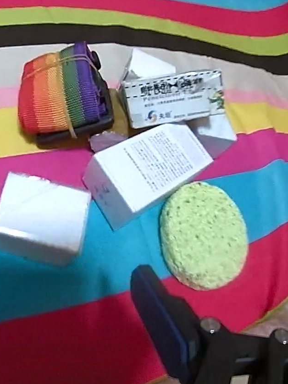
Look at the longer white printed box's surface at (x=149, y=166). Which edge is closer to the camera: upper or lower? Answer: lower
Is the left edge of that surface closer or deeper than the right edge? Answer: closer
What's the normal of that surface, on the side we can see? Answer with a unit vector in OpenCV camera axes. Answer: [0.43, -0.40, -0.81]
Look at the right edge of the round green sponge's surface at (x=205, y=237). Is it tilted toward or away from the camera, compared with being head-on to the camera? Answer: away
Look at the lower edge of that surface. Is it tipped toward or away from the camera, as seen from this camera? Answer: toward
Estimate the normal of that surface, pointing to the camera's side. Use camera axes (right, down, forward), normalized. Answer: [0.44, -0.40, -0.81]
